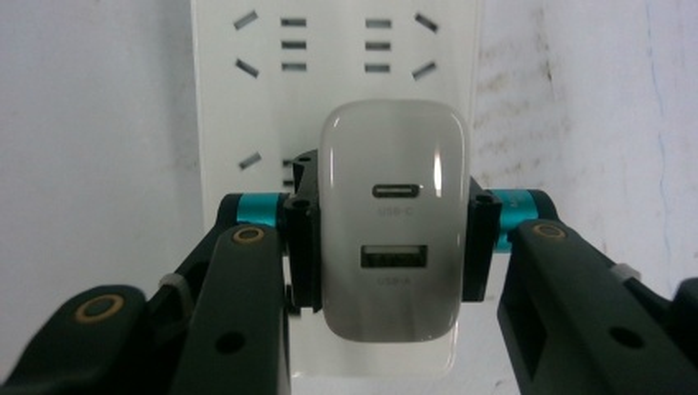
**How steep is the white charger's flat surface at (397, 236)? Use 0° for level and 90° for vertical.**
1 degree.

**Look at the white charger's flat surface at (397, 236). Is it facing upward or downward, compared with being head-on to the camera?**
Downward.

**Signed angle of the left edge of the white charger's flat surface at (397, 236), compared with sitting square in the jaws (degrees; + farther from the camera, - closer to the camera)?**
1

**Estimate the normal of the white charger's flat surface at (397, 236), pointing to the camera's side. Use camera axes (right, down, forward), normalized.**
(-0.02, 0.17, -0.99)

